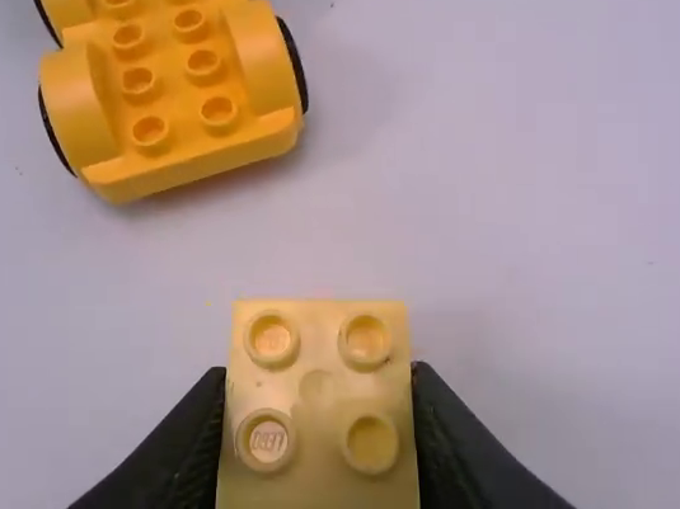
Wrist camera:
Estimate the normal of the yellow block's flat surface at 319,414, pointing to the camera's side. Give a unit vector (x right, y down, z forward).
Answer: x=0.03, y=-0.35, z=-0.94
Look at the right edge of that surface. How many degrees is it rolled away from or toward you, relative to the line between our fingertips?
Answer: 0°.
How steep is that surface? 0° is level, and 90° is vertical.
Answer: 4°.
